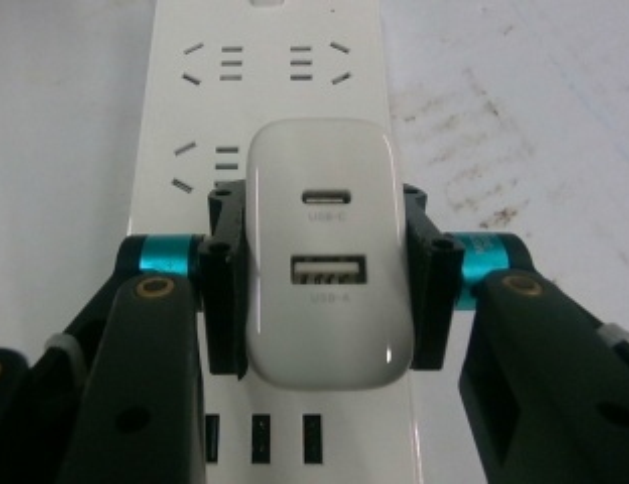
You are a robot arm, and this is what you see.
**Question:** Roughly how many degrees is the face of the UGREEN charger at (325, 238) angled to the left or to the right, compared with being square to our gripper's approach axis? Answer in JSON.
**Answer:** {"direction": "left", "degrees": 3}

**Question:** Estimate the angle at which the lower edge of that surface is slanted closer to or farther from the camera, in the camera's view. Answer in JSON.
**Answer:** {"direction": "closer", "degrees": 17}

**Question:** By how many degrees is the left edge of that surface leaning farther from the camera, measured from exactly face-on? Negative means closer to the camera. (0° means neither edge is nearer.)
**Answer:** -4

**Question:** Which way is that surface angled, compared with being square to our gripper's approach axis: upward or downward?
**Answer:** up

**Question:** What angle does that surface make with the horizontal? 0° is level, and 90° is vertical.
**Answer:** 2 degrees

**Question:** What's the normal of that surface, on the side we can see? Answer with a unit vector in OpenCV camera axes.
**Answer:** (0.05, -0.28, -0.96)

